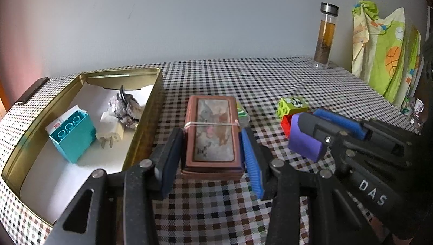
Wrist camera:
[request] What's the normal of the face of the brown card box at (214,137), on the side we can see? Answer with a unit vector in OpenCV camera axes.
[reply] (0.08, -0.61, -0.79)
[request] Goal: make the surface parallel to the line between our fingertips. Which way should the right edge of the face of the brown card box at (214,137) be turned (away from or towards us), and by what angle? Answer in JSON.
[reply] {"turn": "towards", "degrees": 3}
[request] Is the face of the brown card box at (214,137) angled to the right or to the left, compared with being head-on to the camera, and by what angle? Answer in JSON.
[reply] {"direction": "right", "degrees": 5}
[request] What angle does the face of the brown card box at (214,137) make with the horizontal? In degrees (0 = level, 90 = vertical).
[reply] 11 degrees
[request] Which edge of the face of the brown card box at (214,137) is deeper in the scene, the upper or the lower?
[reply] Upper
